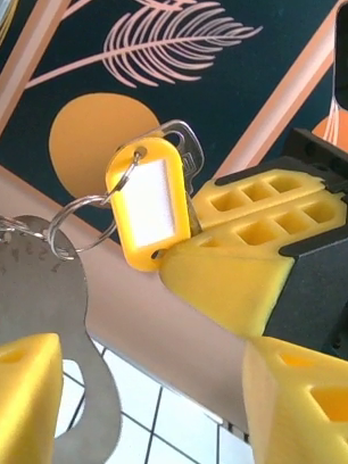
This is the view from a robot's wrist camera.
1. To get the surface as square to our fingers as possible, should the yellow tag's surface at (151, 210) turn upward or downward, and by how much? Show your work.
Normal (right, down, forward): (0.36, 0.60, -0.71)
Fingers: (-0.05, -0.52, 0.85)
Result: turn it 9° up
